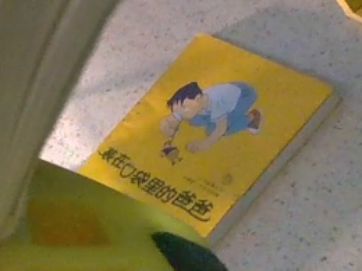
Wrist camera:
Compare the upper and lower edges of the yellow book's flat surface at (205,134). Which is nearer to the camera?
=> The lower edge.
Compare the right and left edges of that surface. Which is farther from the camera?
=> The left edge.
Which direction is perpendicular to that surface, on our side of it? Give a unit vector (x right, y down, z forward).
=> (-0.45, -0.49, -0.74)
